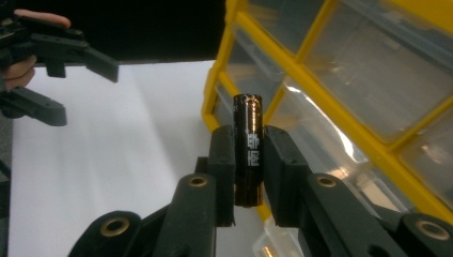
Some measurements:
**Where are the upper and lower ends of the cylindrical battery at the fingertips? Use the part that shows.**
(249,94) and (249,206)

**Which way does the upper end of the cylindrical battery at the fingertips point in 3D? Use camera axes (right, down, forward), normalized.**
[0.03, -0.96, 0.26]

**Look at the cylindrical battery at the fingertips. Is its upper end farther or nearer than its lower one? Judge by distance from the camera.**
Farther.

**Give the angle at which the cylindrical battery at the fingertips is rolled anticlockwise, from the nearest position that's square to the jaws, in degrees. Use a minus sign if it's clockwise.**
-2

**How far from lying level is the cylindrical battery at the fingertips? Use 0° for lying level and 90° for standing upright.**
27°.

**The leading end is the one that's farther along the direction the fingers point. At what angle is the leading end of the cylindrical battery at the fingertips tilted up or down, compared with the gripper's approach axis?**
Up by 57°.

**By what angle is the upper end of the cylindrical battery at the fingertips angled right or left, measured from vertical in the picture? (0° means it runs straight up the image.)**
0°.

